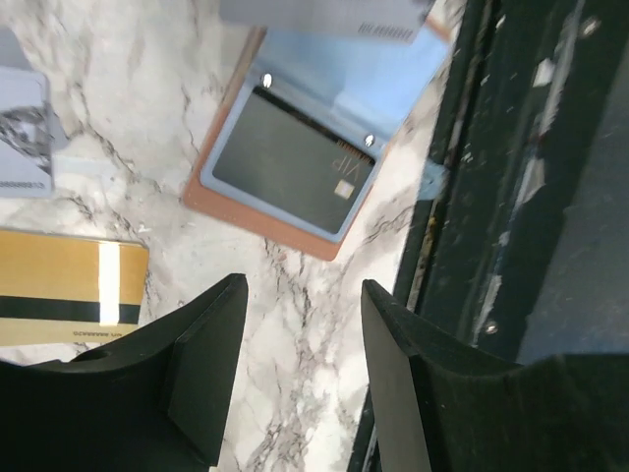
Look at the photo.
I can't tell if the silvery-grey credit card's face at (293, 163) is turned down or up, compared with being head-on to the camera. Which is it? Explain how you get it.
Normal (right, down, forward): [0.35, 0.31, -0.88]
Result: Down

